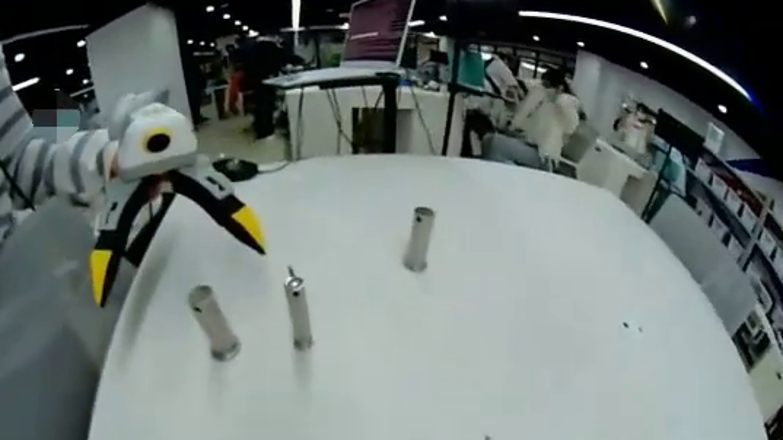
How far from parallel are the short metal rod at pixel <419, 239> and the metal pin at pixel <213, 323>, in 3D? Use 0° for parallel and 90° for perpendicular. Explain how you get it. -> Ends: upper <426, 207>; lower <412, 271>
Axis, lower to upper (right, down, forward): (0.12, -0.86, -0.50)
Other ends: upper <195, 288>; lower <232, 358>
Other axis, lower to upper: (0.08, -0.86, -0.51)
Result: 2 degrees.
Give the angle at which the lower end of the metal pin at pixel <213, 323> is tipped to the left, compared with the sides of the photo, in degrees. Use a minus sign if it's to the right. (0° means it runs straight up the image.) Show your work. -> Ends: lower <232, 358>; upper <195, 288>
Result: -27
